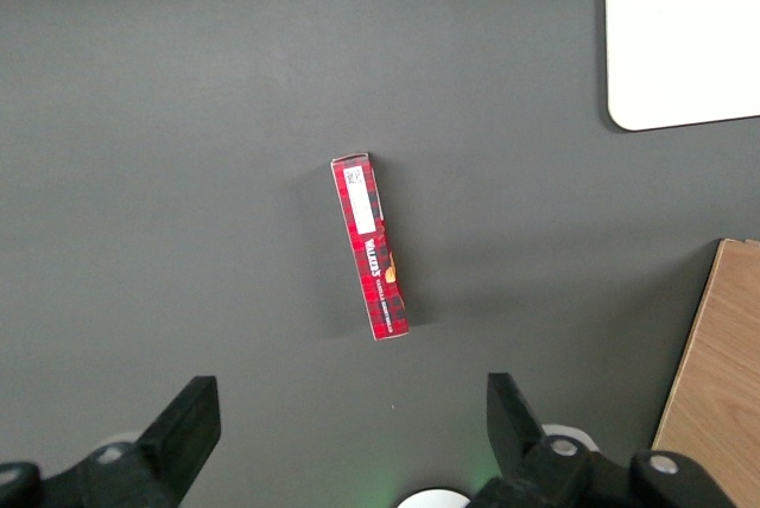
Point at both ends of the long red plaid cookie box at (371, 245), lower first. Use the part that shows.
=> (390, 338) and (351, 154)
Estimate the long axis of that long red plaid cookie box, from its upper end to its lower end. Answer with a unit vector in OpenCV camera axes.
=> (0.20, 0.93, 0.31)
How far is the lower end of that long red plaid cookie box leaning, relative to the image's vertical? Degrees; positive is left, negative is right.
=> -12
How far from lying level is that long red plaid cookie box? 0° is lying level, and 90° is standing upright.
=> 3 deg
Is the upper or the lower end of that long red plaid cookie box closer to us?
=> the upper end
